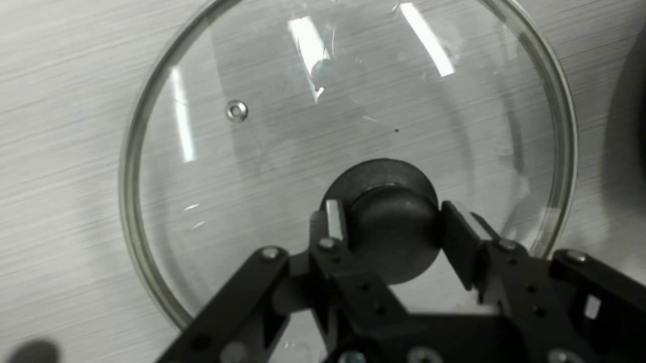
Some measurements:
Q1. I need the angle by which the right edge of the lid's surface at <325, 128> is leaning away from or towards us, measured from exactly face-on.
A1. 7 degrees away

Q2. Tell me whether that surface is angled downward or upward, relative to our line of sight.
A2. down

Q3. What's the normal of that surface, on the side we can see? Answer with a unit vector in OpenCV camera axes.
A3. x=0.11, y=0.32, z=-0.94

